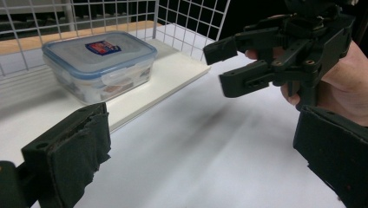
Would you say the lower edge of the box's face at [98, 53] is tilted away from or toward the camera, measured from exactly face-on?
toward the camera
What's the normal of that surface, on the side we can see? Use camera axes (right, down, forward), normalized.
(0.21, -0.73, -0.64)
